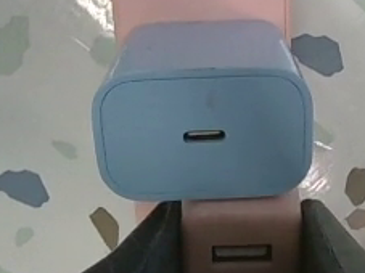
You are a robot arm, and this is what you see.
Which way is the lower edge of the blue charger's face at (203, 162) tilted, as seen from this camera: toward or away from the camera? away from the camera
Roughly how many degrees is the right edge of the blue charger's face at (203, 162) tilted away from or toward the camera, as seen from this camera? 4° toward the camera
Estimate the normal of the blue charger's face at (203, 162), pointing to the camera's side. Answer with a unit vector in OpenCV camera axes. [-0.09, 0.36, -0.93]
